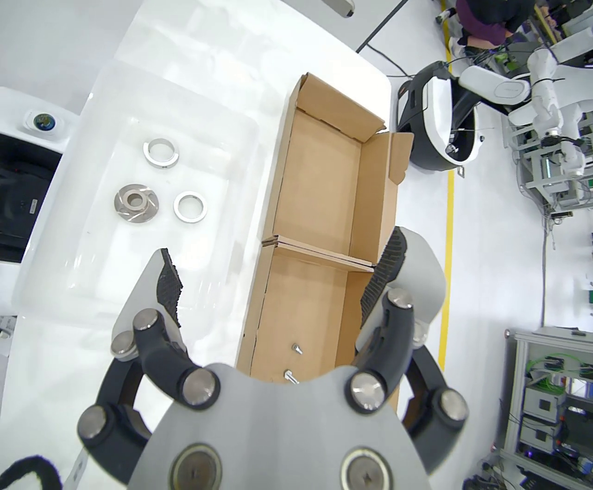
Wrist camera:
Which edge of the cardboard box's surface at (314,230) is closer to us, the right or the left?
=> the left edge
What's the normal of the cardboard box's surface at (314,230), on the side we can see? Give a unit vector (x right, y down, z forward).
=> x=0.48, y=-0.07, z=-0.88
